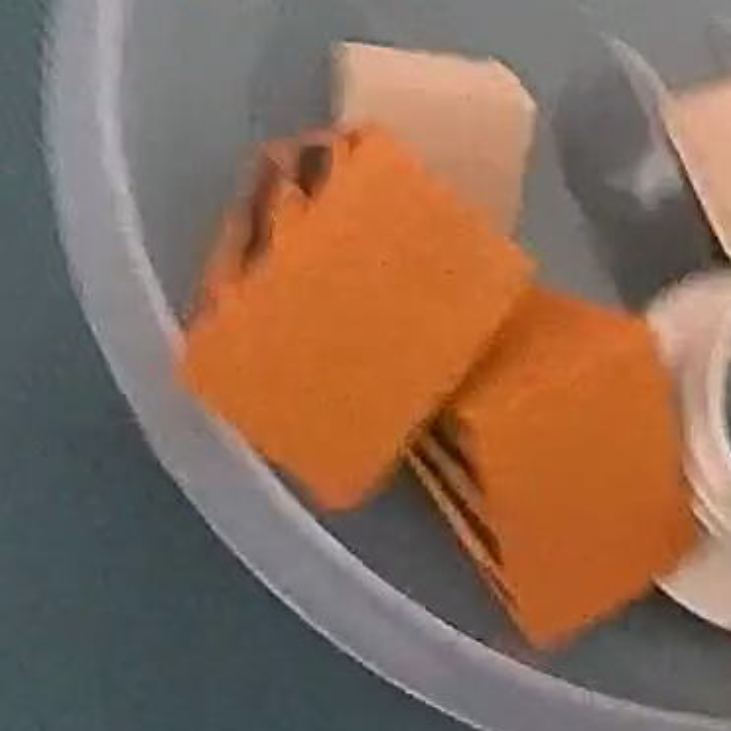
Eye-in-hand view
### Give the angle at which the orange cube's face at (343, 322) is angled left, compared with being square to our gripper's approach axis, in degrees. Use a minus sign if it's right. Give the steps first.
Normal (right, down, forward): x=0.30, y=0.20, z=-0.93
Fingers: x=-0.03, y=-0.70, z=0.72
Result: -18

